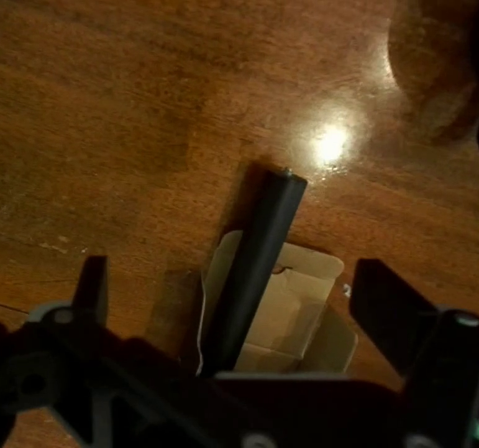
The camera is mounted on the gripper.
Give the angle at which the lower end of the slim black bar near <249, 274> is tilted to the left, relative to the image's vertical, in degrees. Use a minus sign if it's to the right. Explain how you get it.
Ends: lower <209, 379>; upper <289, 170>
Result: 21
